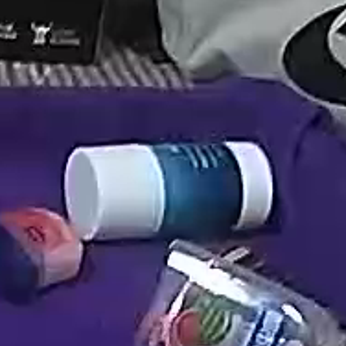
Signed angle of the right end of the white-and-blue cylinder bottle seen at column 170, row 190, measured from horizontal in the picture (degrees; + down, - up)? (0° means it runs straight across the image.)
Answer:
-1
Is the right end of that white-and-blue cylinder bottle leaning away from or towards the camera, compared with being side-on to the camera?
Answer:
away
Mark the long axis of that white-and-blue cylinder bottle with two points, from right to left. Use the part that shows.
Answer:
column 274, row 188 and column 66, row 193
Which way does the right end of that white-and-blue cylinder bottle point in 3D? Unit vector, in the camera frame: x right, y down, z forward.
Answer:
[0.90, -0.03, 0.43]
